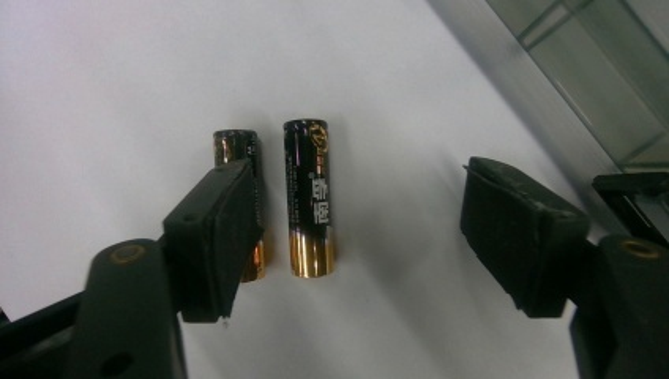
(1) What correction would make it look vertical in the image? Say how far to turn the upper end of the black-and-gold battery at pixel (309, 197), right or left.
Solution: turn it right by 2 deg
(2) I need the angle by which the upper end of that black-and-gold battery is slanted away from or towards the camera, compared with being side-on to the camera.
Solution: towards the camera by 5 deg
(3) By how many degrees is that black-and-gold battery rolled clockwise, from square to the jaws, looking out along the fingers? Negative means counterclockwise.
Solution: -2
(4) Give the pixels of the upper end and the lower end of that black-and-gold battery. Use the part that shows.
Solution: (306, 119) and (311, 277)
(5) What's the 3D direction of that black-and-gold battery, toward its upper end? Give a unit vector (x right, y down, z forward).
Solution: [-0.03, -1.00, -0.06]
